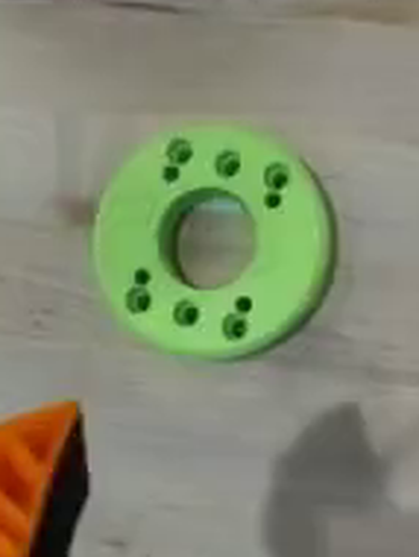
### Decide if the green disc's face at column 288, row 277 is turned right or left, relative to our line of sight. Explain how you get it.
Normal (right, down, forward): x=-0.23, y=-0.14, z=-0.96
Result: left

